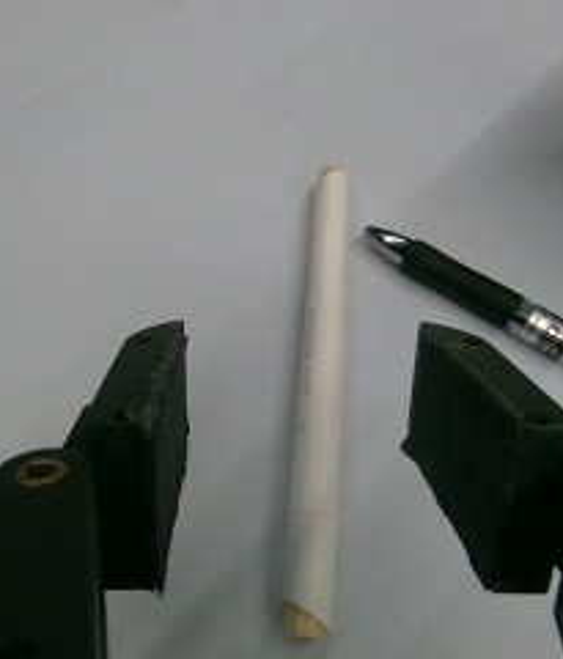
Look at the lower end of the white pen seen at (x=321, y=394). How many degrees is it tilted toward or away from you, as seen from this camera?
25° toward
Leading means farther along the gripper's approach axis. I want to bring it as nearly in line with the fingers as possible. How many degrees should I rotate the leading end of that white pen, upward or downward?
turn it 45° down
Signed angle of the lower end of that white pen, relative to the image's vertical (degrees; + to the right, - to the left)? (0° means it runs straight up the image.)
-4
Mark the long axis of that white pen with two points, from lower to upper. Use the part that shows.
(x=304, y=637) and (x=336, y=168)
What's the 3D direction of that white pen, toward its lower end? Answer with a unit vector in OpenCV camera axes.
(-0.09, 0.88, -0.47)
